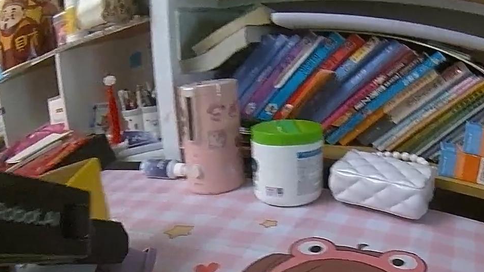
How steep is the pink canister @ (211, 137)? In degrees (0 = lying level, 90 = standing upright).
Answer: 89 deg.
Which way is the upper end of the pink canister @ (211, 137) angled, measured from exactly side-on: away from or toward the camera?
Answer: Toward.
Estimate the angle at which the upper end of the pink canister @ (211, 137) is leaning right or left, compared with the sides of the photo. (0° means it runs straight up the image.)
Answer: Left by 5 deg.
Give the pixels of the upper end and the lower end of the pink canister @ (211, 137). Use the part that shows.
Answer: (207, 80) and (217, 193)
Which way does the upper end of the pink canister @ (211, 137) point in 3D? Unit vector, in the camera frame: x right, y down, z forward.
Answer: x=-0.08, y=-0.97, z=-0.21
